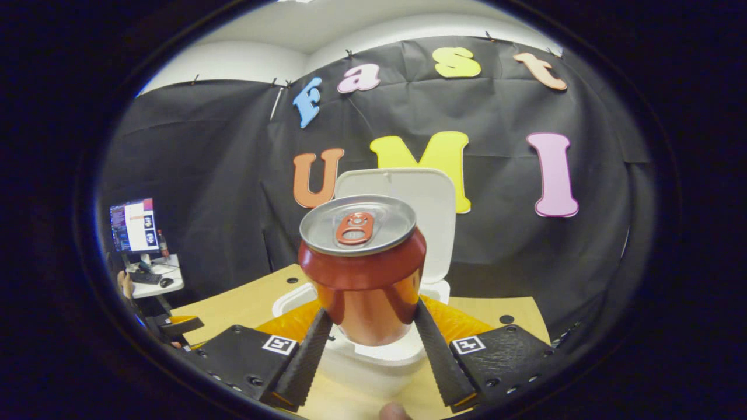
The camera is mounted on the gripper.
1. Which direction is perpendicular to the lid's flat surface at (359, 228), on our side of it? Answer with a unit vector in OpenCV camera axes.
[-0.10, -0.85, -0.52]
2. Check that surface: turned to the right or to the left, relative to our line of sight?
Left.
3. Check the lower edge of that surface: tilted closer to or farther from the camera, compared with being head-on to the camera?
Closer.
